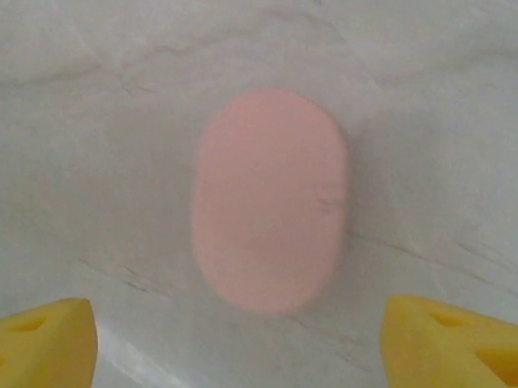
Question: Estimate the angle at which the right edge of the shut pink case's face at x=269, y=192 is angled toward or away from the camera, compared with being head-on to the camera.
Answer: Toward by 10 deg.

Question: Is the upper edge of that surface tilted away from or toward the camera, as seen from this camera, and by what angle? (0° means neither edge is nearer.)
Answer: Toward by 6 deg.

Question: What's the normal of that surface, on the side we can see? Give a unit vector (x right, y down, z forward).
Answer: x=-0.20, y=0.10, z=-0.97

